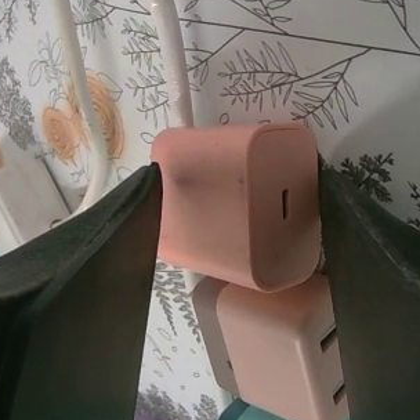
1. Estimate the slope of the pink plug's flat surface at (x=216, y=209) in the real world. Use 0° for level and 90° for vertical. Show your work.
Normal (right, down, forward): x=-0.75, y=0.23, z=-0.62
Up: x=-0.71, y=0.44, z=-0.55
Result: 13°
